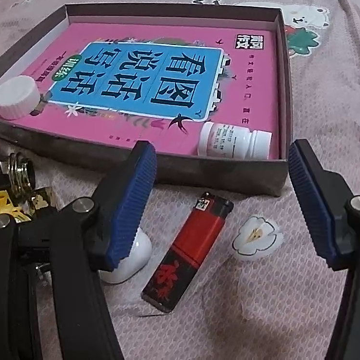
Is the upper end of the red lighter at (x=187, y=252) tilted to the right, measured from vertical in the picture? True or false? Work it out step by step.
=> Ends: upper (x=220, y=196); lower (x=153, y=306)
Result: true
